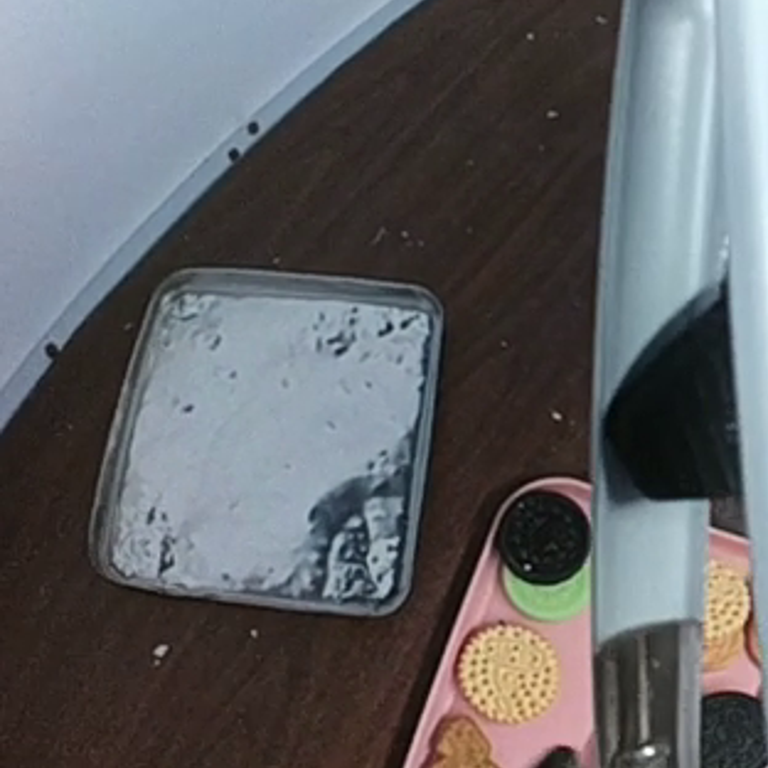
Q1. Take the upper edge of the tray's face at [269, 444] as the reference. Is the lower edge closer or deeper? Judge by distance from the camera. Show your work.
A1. Normal (right, down, forward): x=-0.17, y=-0.45, z=-0.88
Result: closer

